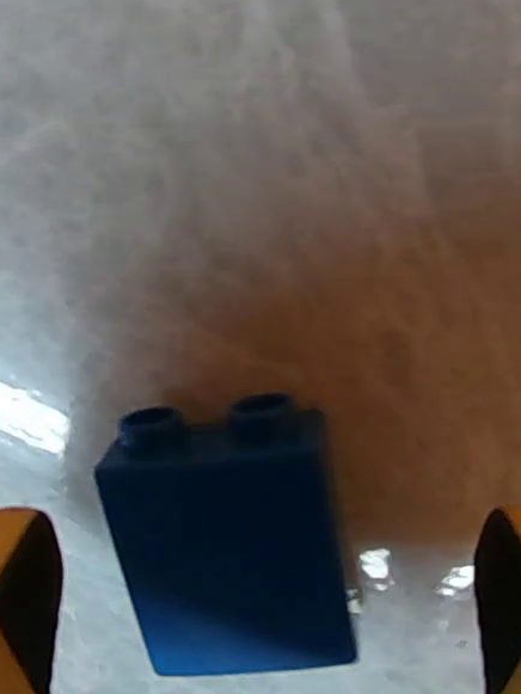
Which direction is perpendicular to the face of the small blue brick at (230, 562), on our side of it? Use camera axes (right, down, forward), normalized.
(-0.09, 0.27, -0.96)

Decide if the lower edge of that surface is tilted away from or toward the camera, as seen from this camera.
away

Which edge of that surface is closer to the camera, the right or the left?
right

